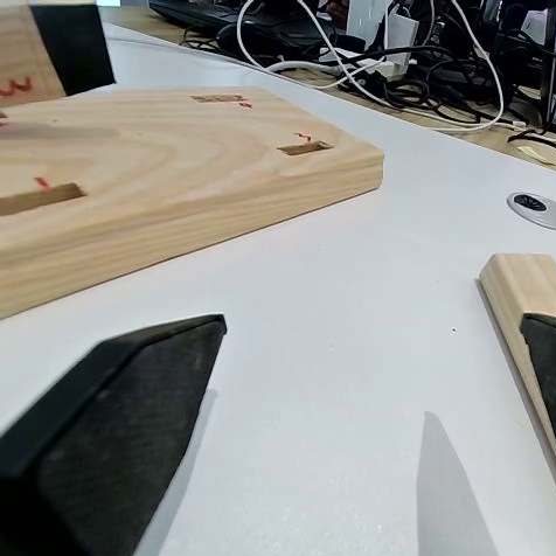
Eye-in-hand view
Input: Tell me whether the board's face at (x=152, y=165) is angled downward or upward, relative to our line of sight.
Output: up
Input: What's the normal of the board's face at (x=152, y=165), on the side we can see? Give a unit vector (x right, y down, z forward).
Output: x=0.05, y=-0.75, z=-0.66
